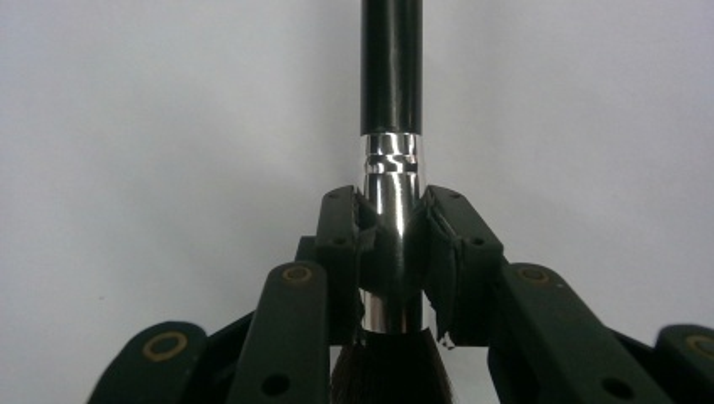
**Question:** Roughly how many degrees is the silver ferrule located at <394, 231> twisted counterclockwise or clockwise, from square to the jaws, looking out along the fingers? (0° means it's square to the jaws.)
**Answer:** Counterclockwise by 1°

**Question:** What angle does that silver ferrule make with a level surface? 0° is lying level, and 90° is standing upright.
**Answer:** 0°

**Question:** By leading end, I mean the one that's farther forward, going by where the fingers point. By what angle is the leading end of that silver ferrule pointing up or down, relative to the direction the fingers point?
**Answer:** Up by 70°

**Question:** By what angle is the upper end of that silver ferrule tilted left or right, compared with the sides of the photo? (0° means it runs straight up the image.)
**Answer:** Left by 1°

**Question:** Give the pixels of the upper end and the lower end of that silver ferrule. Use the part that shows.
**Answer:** <393, 133> and <395, 333>

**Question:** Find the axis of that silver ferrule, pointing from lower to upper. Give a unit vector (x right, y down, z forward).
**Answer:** (-0.01, -1.00, 0.04)

